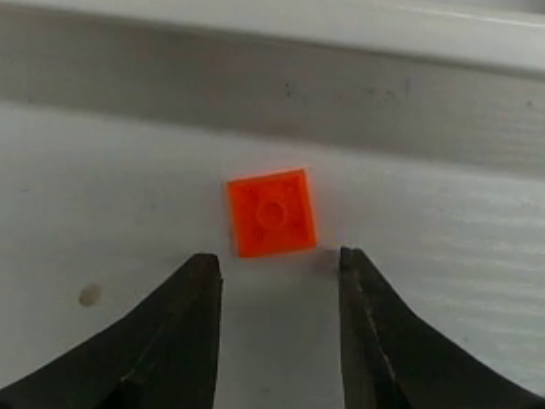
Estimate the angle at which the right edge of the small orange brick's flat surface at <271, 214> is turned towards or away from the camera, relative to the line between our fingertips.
6° towards

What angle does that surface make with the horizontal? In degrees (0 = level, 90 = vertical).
3°

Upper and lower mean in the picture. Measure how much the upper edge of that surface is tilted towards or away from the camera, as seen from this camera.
6° towards

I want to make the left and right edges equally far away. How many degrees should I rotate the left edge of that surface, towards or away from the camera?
turn it 9° towards the camera

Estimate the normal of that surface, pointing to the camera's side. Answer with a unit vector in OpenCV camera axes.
x=-0.16, y=0.08, z=-0.98

